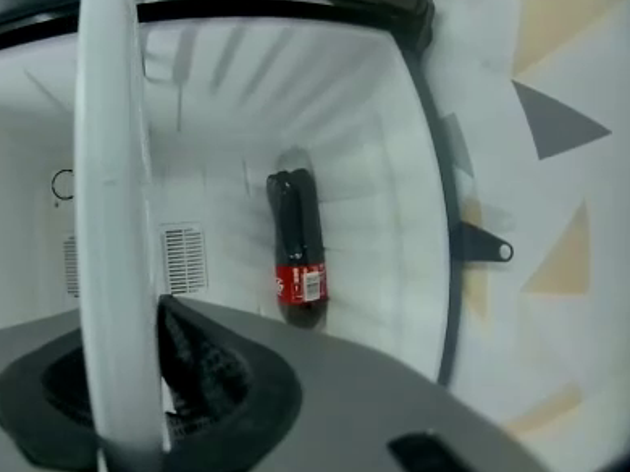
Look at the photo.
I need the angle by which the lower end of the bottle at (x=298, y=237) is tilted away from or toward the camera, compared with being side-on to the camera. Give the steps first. Ends: lower (x=303, y=309); upper (x=288, y=169)
Axis, upper to lower (right, down, forward): [0.11, 0.99, 0.02]
Result: Away by 1 degree.
